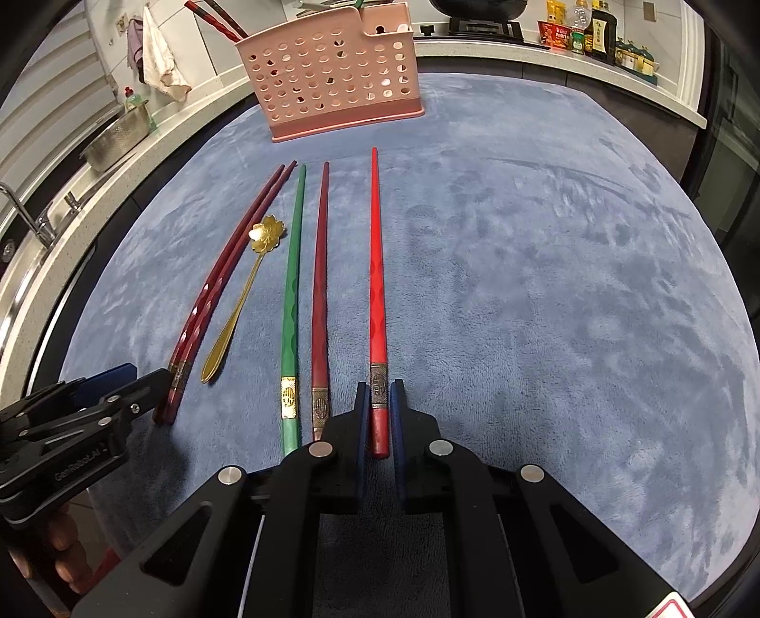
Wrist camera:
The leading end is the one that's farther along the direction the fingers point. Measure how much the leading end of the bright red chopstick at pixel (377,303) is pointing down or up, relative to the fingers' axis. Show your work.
Ends: upper (374,148); lower (380,458)
Axis, lower to upper (right, down, forward): x=-0.02, y=-0.83, z=0.55
Fingers: x=0.00, y=-0.22, z=0.98
Result: up by 44°
